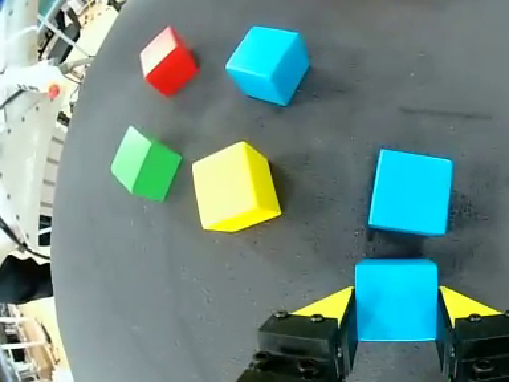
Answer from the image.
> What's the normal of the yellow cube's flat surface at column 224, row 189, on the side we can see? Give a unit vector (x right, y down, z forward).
[-0.42, -0.16, -0.89]
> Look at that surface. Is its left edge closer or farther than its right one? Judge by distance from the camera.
farther
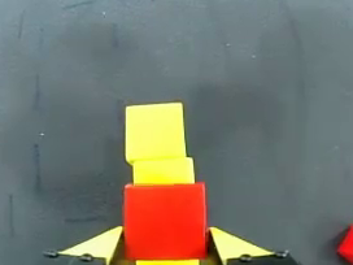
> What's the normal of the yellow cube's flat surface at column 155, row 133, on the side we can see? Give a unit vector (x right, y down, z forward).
[0.00, -0.29, -0.96]
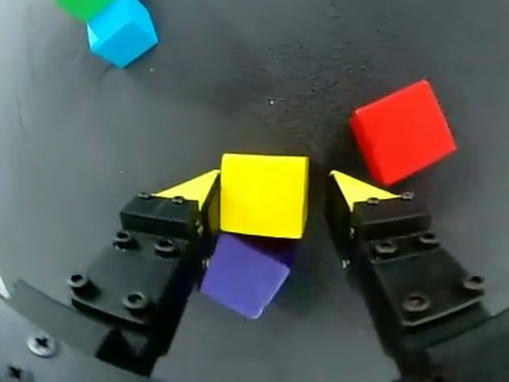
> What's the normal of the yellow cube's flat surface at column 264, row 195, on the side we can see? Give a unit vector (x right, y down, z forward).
[-0.25, 0.11, -0.96]
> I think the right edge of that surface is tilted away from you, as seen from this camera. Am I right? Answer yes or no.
no
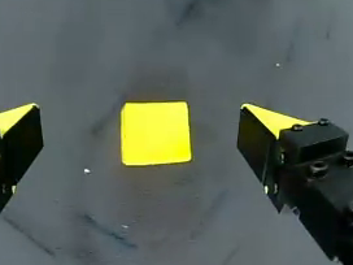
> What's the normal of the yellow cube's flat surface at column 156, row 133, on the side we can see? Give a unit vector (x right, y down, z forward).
[0.24, -0.07, -0.97]
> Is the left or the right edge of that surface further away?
right
